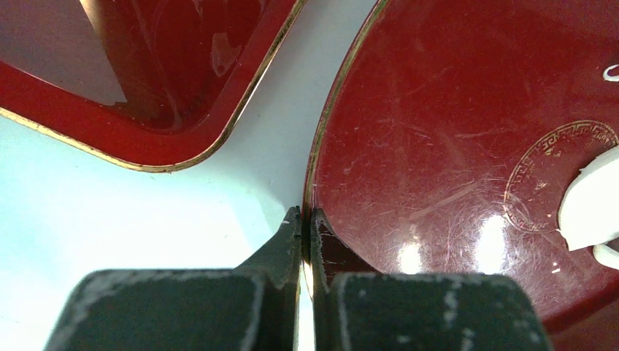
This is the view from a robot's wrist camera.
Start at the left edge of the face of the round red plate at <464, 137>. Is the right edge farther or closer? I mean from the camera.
farther

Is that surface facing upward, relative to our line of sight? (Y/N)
N

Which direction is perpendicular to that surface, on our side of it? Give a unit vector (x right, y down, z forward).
x=0.25, y=0.37, z=-0.90

